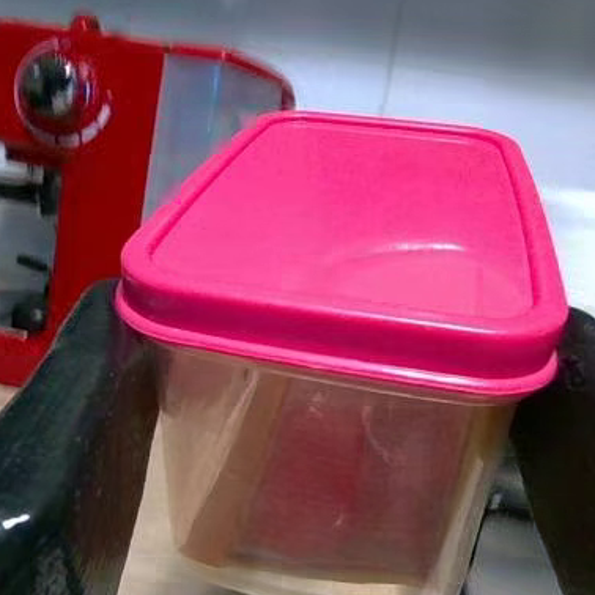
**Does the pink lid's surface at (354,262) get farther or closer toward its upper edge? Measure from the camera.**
Farther.

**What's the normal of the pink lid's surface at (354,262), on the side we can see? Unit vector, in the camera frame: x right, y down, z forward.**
[0.04, -0.87, -0.49]

